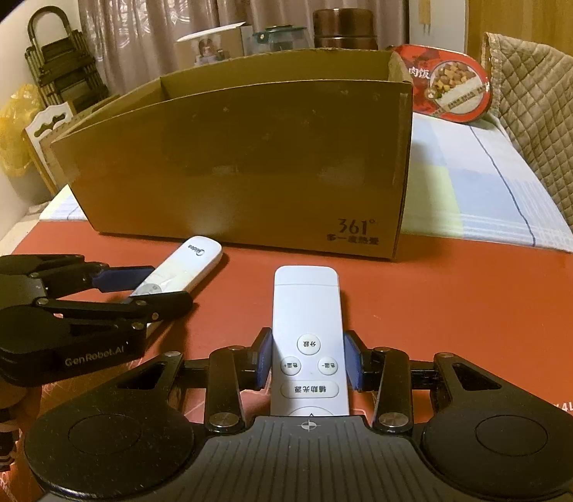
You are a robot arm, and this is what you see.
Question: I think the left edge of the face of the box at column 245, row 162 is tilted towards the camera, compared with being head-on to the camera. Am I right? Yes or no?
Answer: No.

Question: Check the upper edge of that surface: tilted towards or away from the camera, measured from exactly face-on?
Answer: Towards the camera.

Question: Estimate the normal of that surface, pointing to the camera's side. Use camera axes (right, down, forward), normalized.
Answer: x=-0.26, y=0.72, z=-0.65

